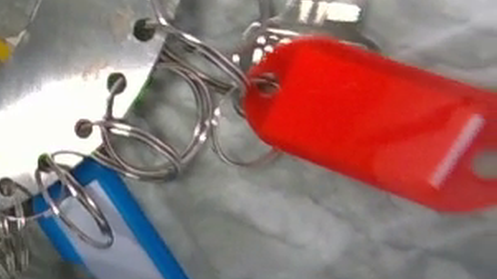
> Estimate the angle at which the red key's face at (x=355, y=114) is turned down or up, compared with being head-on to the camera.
Down by 7°
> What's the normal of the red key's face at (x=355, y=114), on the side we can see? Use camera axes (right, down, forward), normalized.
x=-0.13, y=0.16, z=-0.98
